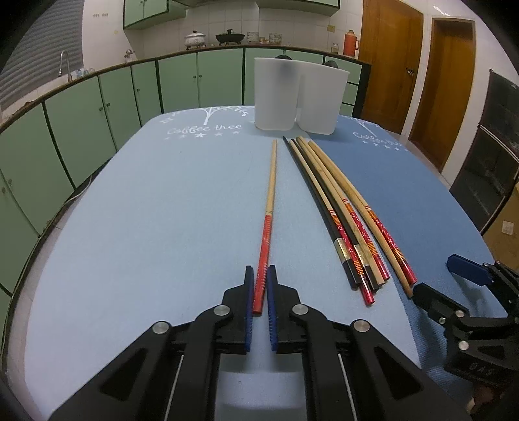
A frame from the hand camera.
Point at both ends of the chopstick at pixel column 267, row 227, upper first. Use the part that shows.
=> column 276, row 139 and column 256, row 314
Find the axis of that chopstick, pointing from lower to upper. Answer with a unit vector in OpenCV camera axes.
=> x=0.11, y=-0.68, z=0.73
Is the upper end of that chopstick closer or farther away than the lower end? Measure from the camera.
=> farther away
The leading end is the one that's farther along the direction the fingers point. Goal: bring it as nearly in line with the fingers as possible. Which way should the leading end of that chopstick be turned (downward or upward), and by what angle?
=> turn it 31° down
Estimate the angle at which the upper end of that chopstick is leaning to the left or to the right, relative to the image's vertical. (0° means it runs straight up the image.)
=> 6° right
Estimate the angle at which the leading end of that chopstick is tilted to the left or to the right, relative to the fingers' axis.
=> 7° right
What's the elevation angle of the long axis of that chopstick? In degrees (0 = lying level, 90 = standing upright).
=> 1°
